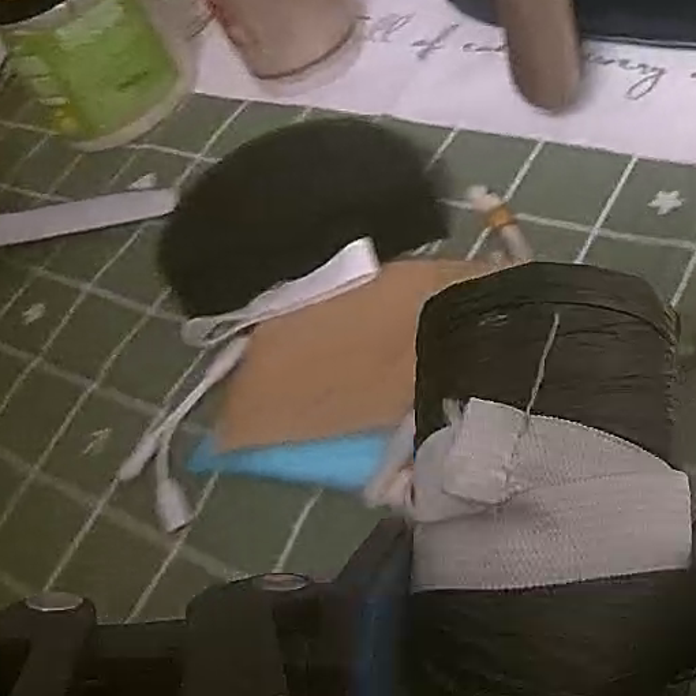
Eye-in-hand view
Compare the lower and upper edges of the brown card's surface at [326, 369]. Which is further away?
upper
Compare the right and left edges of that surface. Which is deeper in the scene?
left
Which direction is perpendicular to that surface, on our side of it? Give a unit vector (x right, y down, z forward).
(-0.40, -0.59, -0.70)
